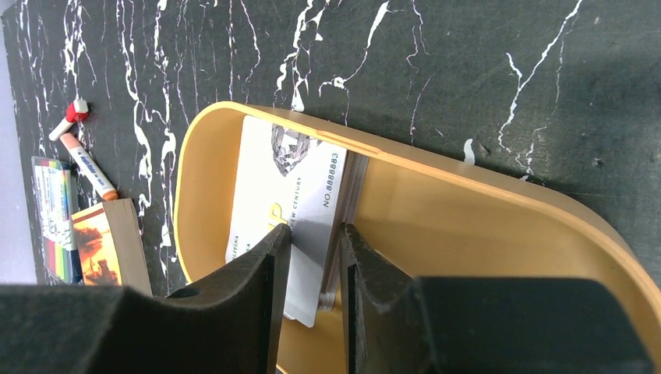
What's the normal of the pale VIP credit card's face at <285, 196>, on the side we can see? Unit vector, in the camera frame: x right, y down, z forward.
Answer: [-0.58, 0.13, -0.80]
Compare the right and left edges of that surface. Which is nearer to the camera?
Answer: the right edge
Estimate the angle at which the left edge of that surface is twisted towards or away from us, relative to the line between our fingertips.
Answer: 36° away from us
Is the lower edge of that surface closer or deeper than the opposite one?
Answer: deeper
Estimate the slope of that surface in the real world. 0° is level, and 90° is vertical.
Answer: 2°
